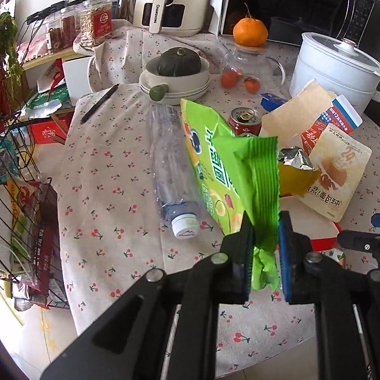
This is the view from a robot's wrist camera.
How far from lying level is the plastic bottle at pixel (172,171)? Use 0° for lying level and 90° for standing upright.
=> 6°
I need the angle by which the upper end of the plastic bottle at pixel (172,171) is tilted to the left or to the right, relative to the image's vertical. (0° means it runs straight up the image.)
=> Left by 9°
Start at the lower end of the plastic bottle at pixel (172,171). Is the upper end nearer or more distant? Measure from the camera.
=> More distant
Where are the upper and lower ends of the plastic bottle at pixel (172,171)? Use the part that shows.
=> (165,103) and (185,238)
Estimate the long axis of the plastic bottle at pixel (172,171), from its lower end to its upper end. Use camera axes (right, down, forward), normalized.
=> x=-0.19, y=-0.84, z=0.52
